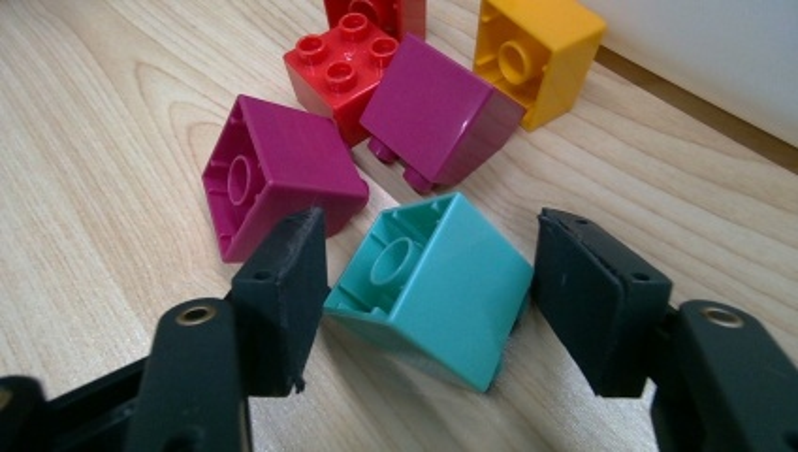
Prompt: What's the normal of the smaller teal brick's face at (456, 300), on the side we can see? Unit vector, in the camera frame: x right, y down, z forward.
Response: [0.53, -0.12, -0.84]

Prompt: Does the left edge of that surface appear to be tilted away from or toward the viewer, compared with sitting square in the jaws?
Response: toward

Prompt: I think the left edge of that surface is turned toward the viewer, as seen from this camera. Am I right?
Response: yes

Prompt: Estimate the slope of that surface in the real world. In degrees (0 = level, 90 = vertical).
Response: 41°

